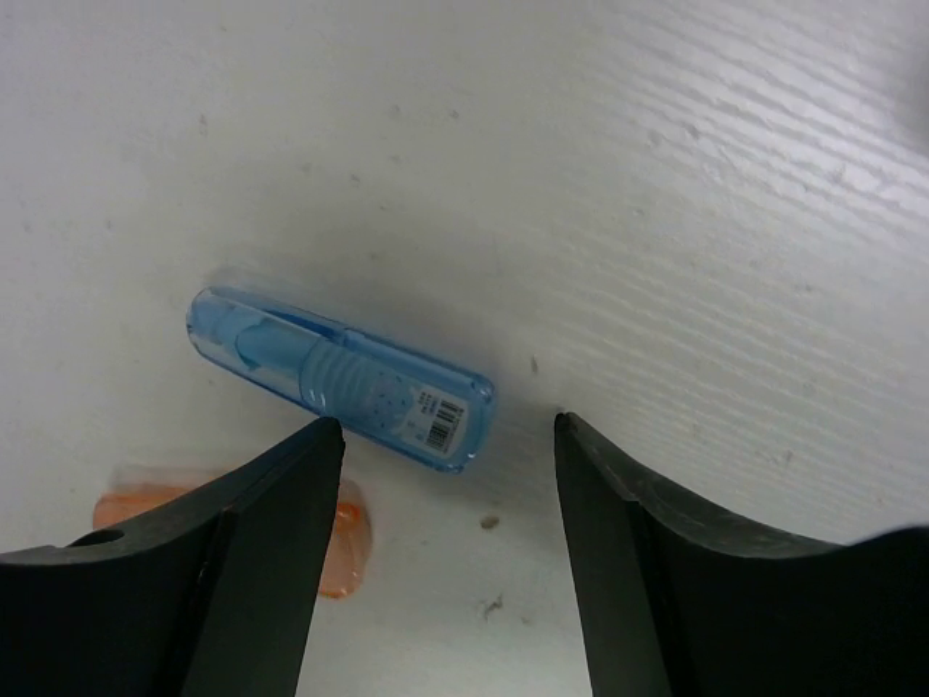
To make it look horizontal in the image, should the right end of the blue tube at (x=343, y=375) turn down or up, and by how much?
Turn it up by 24°

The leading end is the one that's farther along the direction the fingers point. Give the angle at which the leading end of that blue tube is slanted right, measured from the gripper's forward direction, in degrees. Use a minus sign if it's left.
-68

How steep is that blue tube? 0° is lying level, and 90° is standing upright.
3°

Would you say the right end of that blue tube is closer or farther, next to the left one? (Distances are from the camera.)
Closer

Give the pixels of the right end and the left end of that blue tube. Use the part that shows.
(x=485, y=437) and (x=188, y=308)

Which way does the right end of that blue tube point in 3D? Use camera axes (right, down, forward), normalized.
[0.92, 0.38, -0.11]

